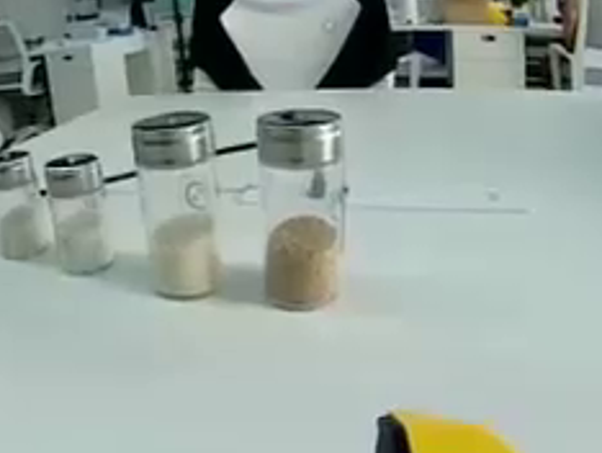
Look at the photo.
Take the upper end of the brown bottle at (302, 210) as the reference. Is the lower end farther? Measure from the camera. yes
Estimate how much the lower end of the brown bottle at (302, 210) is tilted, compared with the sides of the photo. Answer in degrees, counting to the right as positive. 1
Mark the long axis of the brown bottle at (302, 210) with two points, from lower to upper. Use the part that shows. (302, 310) and (299, 110)
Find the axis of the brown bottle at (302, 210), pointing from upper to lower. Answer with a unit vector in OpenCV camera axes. x=0.02, y=0.93, z=0.37
